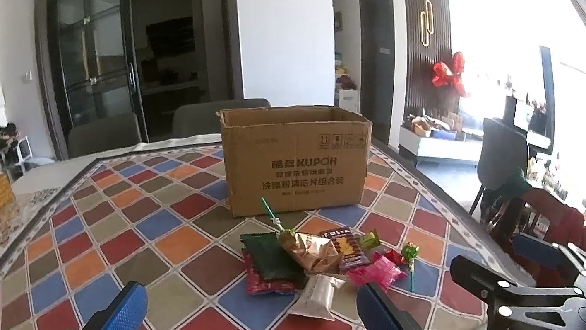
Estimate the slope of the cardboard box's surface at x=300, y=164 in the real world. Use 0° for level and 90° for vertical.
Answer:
88°
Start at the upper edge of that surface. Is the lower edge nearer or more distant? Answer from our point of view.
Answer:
more distant
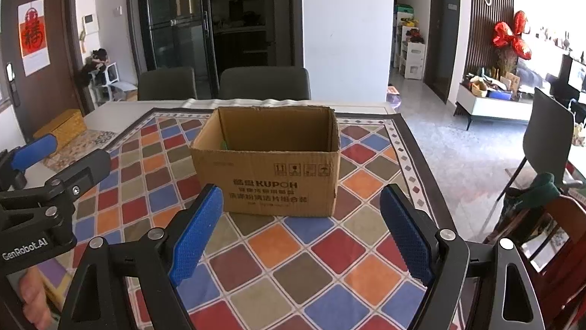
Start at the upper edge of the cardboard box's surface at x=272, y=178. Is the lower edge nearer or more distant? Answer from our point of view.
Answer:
more distant
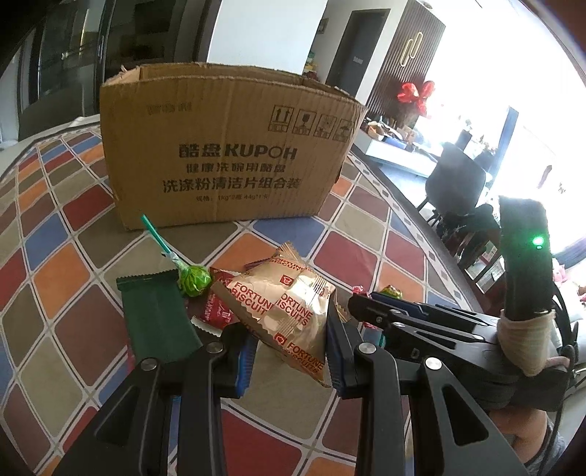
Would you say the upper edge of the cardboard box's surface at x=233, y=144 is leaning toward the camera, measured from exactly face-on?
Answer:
yes
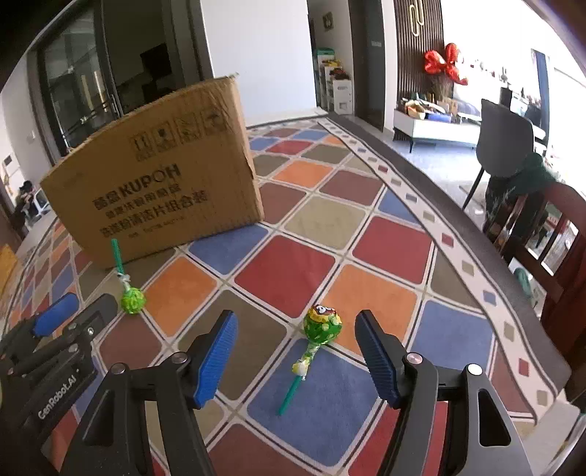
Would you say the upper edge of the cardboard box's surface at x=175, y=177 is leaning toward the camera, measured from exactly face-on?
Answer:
yes
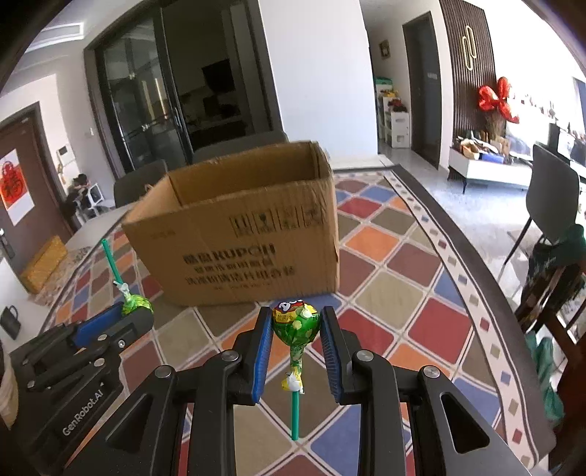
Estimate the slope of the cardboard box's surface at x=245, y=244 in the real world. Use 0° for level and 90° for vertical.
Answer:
88°
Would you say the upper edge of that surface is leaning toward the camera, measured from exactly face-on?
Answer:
yes
